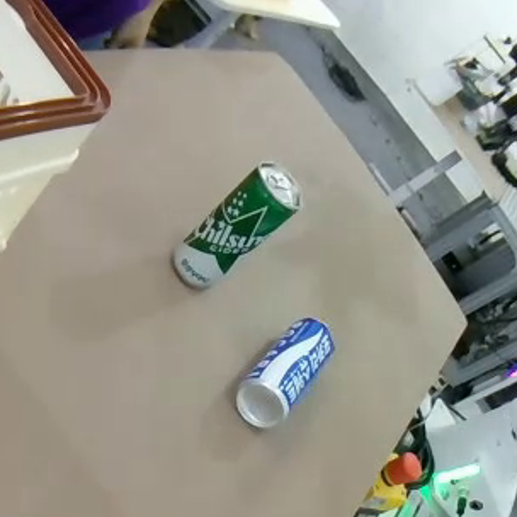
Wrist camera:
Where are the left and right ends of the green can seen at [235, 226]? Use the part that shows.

[182, 279] and [290, 174]

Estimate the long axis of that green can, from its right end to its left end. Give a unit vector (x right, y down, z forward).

x=-0.63, y=0.56, z=0.53

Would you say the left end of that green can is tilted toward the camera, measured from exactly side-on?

No

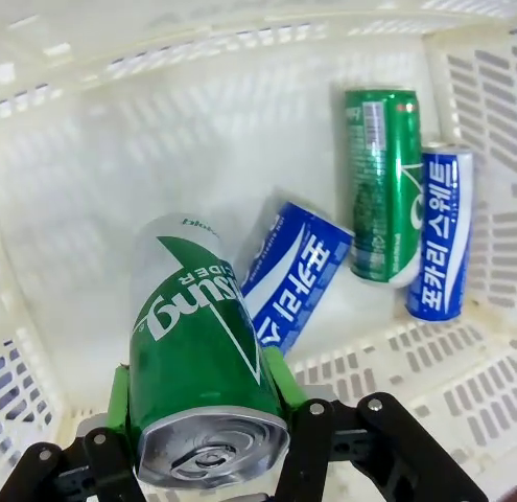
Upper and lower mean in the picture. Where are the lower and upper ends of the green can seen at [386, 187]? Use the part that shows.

[383, 286] and [380, 88]

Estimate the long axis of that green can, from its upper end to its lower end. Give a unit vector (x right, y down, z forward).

x=0.06, y=0.95, z=0.31

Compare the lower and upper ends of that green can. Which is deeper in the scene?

Lower

